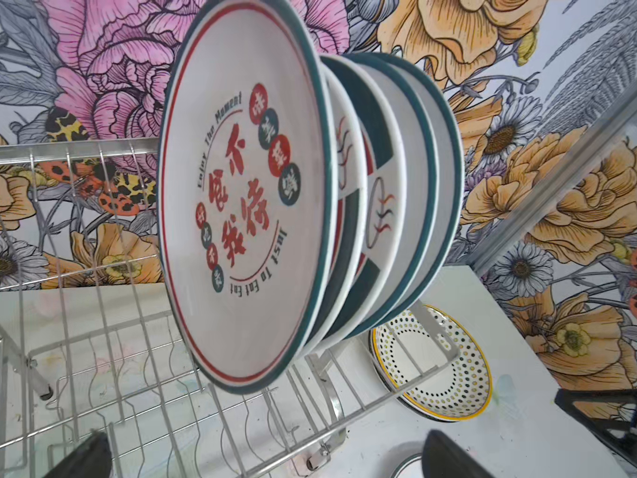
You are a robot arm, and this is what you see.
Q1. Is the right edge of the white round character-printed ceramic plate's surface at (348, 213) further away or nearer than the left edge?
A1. nearer

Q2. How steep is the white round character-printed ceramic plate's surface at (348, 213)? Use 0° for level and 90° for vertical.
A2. 70 deg

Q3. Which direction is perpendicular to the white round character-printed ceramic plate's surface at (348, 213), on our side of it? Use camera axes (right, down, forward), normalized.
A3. [-0.60, -0.02, -0.80]

